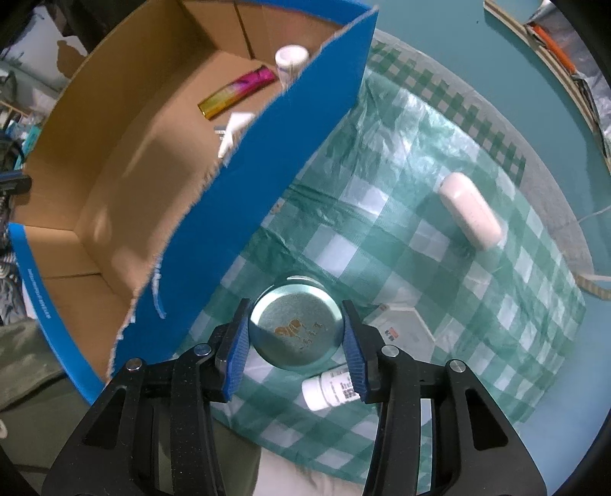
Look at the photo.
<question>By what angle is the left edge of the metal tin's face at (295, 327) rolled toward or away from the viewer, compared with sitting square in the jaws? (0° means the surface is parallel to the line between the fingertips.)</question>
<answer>4 degrees away from the viewer</answer>
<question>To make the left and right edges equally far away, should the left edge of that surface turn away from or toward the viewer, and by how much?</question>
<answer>Turn it 4 degrees toward the viewer</answer>
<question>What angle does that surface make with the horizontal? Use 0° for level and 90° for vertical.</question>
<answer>1 degree</answer>
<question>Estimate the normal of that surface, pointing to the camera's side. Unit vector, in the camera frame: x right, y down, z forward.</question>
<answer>[-0.02, -0.02, -1.00]</answer>
